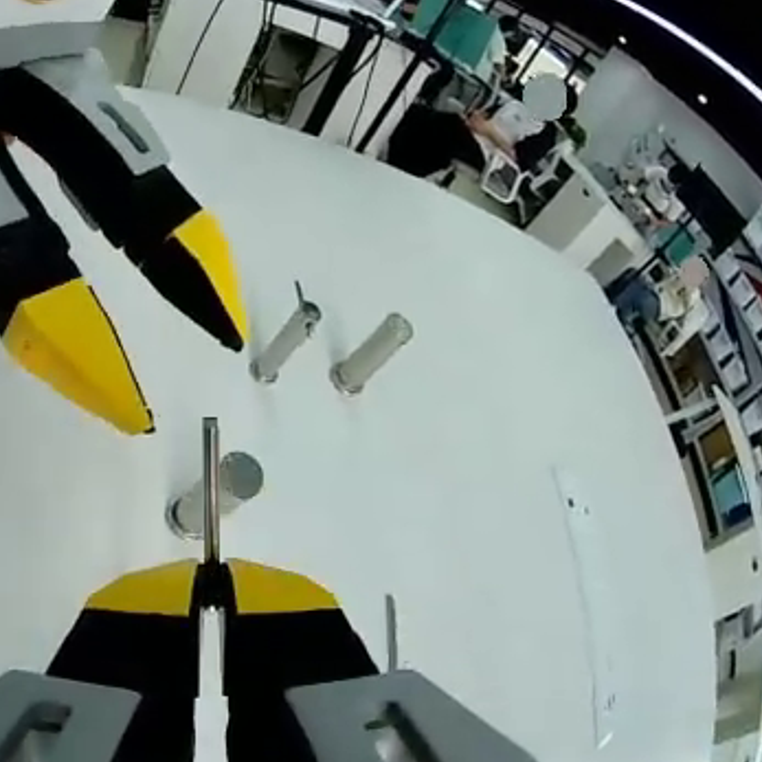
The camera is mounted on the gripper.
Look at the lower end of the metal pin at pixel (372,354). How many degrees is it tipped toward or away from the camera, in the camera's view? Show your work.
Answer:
Ends: lower (338,388); upper (405,319)
Axis, upper to lower (right, down, forward): (-0.59, 0.52, 0.62)
Result: 37° away.
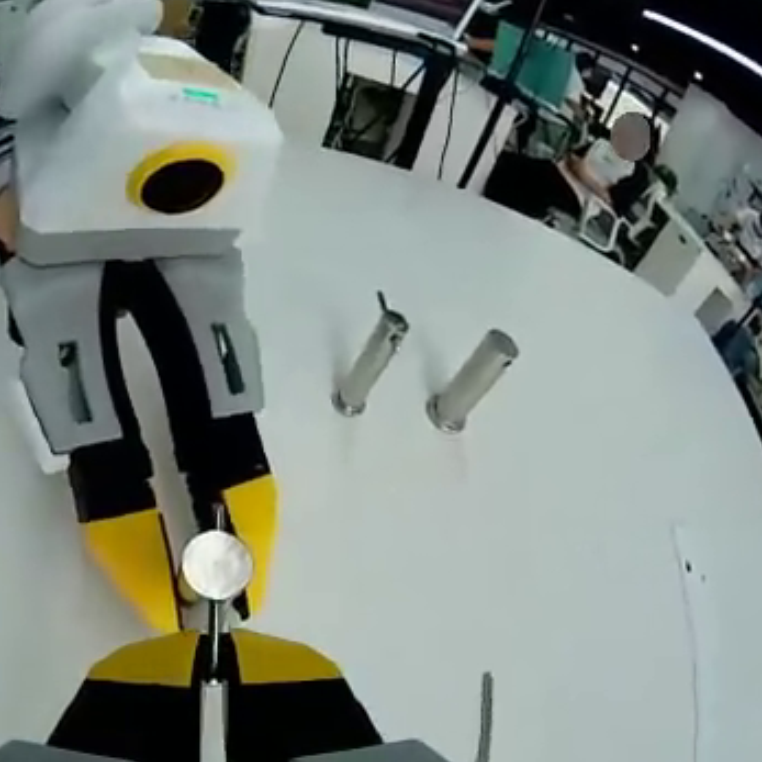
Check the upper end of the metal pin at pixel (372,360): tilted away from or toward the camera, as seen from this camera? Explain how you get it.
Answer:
Ends: upper (404,307); lower (339,412)
Axis, lower to upper (right, down, forward): (0.42, -0.61, -0.67)
Result: Toward.
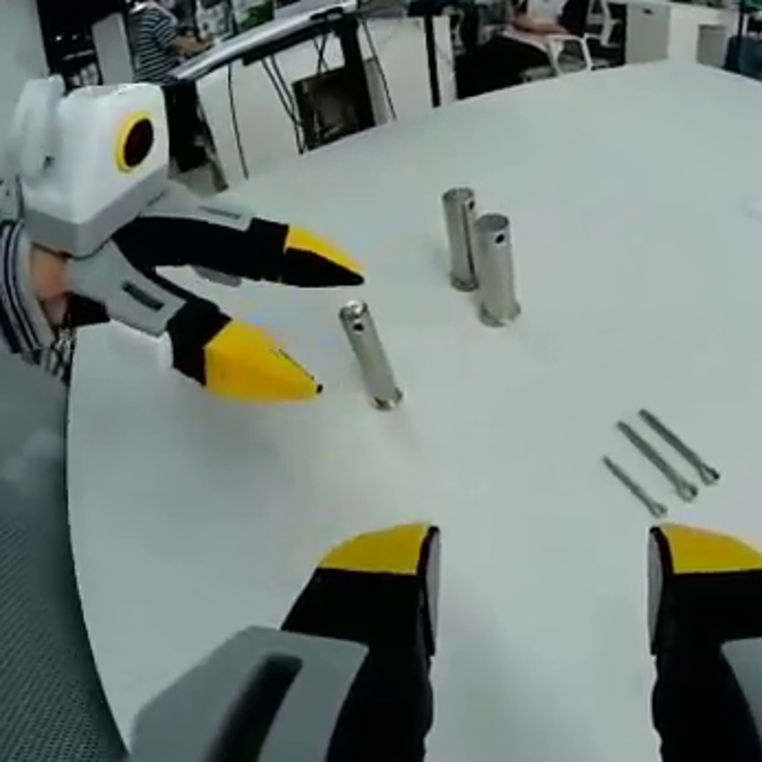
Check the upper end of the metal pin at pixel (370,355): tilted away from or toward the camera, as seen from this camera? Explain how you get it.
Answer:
Ends: upper (350,301); lower (390,409)
Axis, lower to upper (right, down, forward): (-0.25, -0.64, -0.72)
Result: Toward.
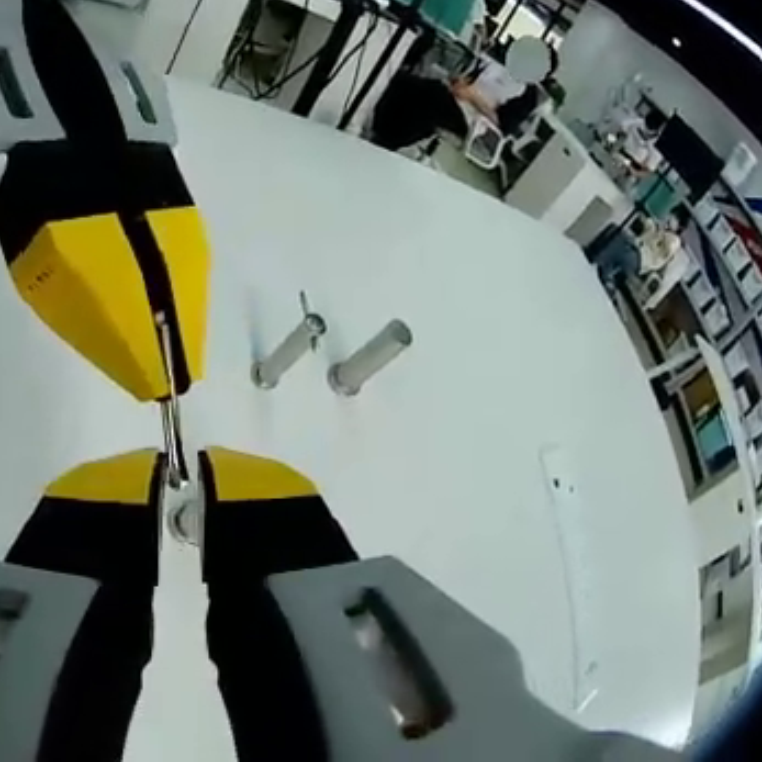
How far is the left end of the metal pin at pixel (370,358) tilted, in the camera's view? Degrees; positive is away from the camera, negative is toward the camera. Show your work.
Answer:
Ends: left (333,389); right (406,326)
Axis, right to left (right, down, forward): (-0.63, 0.47, 0.62)
Result: 38
